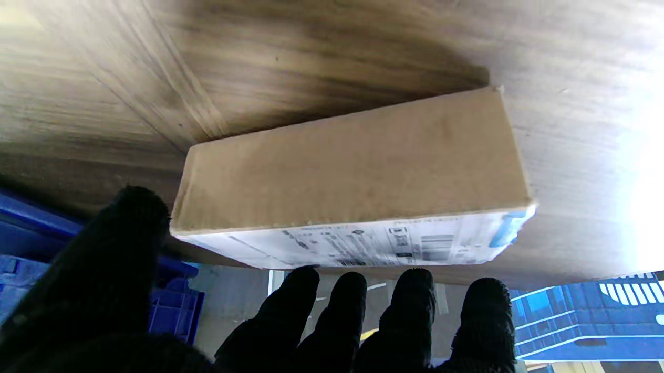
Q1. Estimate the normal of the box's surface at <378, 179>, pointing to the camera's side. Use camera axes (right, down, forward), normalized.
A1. [-0.31, -0.37, -0.88]

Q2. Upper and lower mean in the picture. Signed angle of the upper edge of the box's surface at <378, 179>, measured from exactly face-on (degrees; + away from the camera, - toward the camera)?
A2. 23

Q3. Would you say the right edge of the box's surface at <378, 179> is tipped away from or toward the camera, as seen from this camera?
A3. toward the camera

